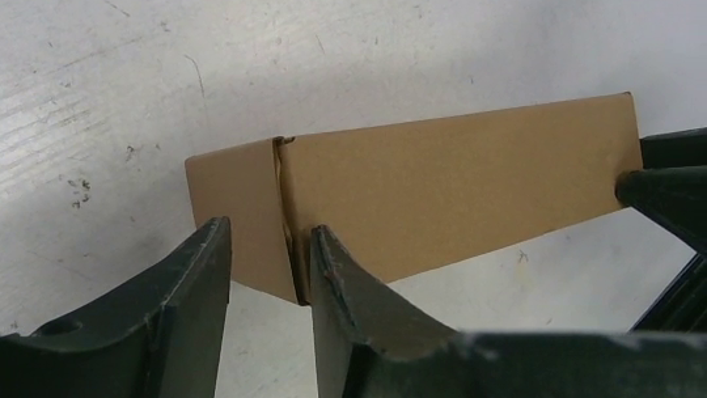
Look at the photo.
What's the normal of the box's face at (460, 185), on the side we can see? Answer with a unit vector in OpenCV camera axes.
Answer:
x=0.56, y=0.01, z=-0.83
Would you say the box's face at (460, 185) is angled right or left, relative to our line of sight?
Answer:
Right.
